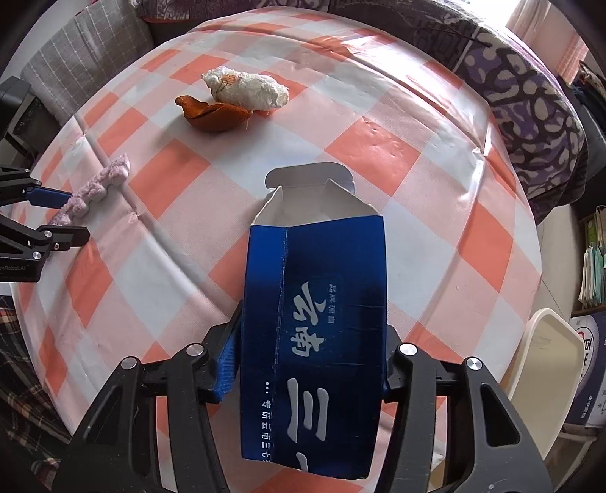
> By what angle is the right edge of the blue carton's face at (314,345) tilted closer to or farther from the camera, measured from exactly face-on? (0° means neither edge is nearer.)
closer by 8°
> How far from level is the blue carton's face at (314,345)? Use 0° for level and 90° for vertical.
11°
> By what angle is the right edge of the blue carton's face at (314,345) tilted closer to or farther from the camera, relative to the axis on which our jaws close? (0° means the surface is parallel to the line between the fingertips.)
closer by 11°
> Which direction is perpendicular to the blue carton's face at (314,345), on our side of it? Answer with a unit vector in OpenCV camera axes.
[-0.18, -0.31, -0.93]
